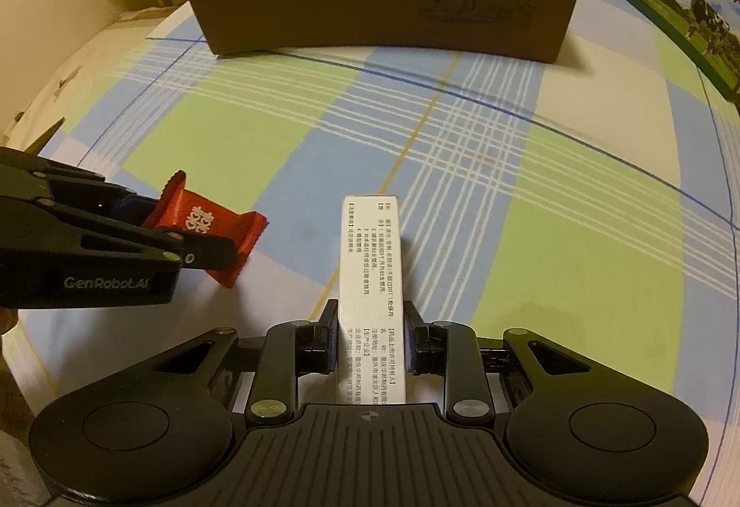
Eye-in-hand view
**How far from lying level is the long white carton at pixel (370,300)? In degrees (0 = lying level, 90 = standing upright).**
0 degrees

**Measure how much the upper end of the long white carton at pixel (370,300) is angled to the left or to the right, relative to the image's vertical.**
Left by 1 degree

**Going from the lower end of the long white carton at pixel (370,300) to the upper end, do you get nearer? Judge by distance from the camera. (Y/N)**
N

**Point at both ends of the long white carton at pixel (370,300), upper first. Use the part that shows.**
(368,195) and (372,404)

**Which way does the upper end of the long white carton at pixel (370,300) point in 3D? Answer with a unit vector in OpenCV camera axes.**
(-0.02, -0.92, 0.38)

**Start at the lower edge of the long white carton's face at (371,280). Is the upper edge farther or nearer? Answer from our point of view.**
Farther

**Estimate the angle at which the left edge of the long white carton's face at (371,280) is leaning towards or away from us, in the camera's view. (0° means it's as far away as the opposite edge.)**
Away by 2 degrees

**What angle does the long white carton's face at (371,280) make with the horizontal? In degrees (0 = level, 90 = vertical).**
2 degrees

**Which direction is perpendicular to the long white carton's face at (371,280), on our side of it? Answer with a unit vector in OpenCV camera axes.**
(-0.03, -0.40, -0.92)

